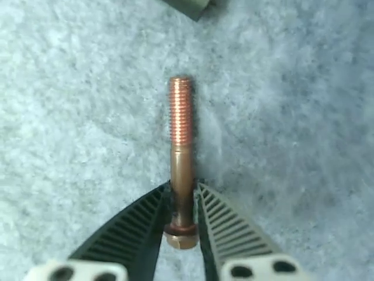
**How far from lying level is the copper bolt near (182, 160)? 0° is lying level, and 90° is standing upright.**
11 deg.

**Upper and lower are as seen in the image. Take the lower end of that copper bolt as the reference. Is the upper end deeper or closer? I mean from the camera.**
Closer.

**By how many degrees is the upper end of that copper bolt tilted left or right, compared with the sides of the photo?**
0 deg.

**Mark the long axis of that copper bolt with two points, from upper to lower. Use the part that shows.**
(182, 76) and (182, 248)

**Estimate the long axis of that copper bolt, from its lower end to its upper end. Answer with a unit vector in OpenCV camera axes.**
(0.00, -0.98, -0.22)

